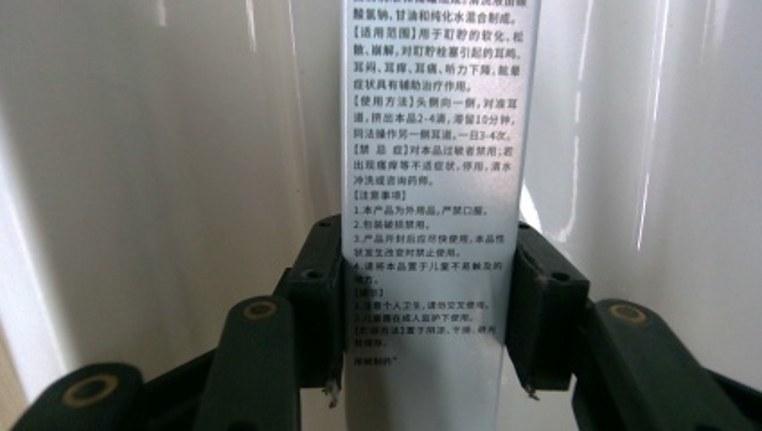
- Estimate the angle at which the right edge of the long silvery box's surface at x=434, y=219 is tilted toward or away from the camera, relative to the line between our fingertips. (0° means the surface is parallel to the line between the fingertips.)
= 2° away.
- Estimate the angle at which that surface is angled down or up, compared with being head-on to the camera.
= 12° down.
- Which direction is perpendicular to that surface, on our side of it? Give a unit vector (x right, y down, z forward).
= x=0.05, y=0.20, z=-0.98
